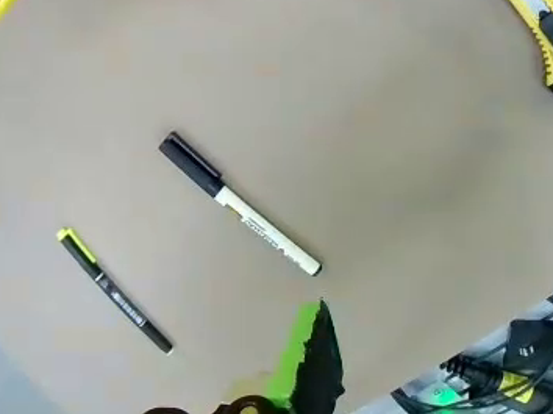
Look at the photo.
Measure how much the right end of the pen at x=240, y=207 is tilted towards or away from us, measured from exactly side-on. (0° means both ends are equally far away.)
Away from us by 6 degrees
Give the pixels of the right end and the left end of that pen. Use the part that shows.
x=317, y=273 and x=164, y=139
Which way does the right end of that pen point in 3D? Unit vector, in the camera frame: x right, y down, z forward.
x=0.75, y=0.64, z=0.15
